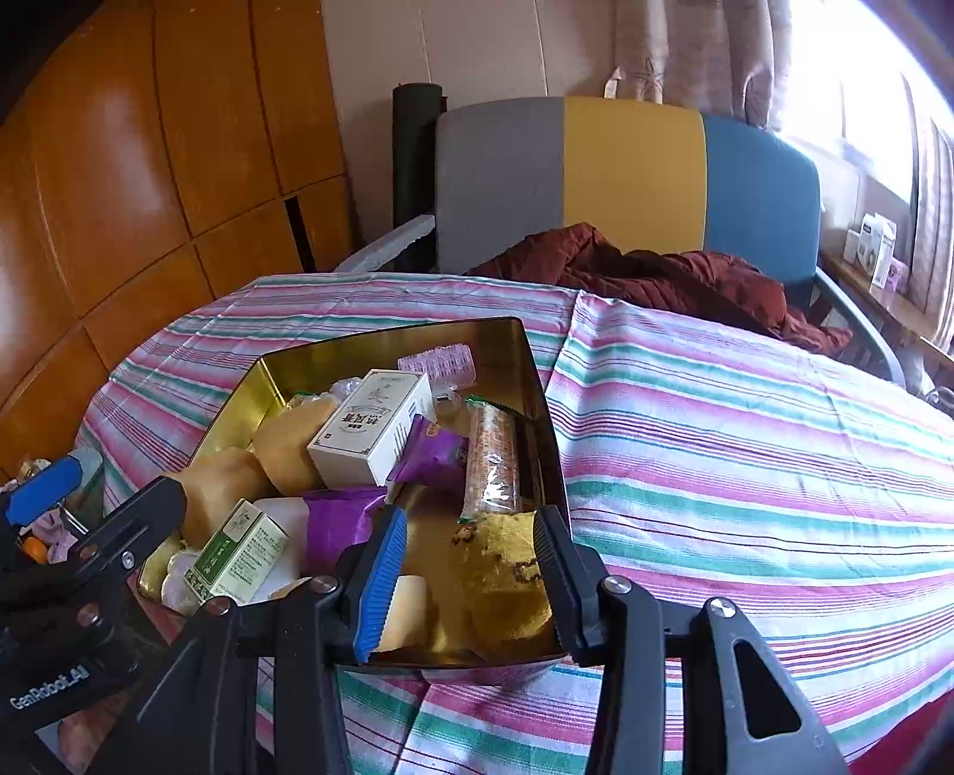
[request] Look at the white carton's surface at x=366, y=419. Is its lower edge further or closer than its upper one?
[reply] Closer.
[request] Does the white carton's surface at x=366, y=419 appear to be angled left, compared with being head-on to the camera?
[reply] Yes.
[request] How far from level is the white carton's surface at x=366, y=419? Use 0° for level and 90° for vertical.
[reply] 5 degrees.
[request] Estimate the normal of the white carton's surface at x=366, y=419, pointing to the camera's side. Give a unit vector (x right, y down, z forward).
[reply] x=-0.11, y=-0.82, z=-0.56
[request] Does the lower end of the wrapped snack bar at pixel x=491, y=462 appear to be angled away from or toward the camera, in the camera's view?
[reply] Toward.
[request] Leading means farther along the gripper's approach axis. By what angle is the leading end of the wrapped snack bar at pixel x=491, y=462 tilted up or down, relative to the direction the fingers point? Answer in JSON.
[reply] {"direction": "up", "degrees": 28}
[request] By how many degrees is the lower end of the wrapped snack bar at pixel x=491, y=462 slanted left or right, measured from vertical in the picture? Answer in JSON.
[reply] {"direction": "none", "degrees": 0}
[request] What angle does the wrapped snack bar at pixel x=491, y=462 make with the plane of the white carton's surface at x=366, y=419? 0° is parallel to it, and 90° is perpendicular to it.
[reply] 4 degrees.
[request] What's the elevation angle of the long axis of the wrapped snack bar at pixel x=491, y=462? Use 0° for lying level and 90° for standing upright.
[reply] 1 degree.
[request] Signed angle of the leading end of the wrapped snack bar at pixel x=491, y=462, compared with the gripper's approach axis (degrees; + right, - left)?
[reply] 3
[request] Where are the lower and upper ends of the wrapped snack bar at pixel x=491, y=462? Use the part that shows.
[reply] x=490, y=523 and x=491, y=401
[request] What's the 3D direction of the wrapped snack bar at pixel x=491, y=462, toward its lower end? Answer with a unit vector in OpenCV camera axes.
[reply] x=-0.03, y=0.62, z=-0.78
